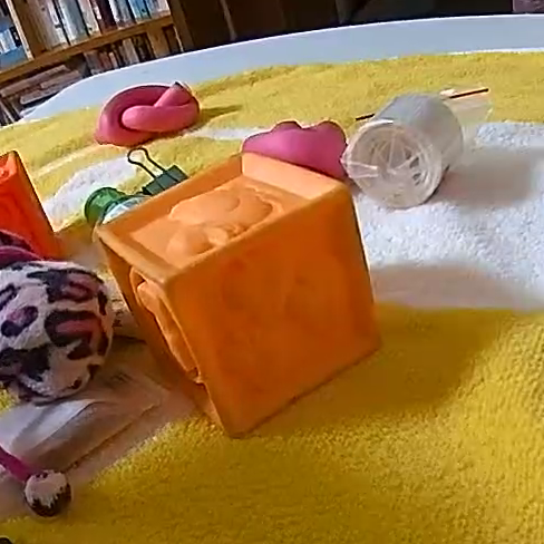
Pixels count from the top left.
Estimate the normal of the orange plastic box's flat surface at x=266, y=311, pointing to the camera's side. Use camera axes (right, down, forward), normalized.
x=0.47, y=0.26, z=-0.84
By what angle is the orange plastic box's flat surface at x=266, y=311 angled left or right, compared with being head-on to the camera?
right by 29°
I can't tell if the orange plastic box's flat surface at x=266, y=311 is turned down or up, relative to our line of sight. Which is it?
down
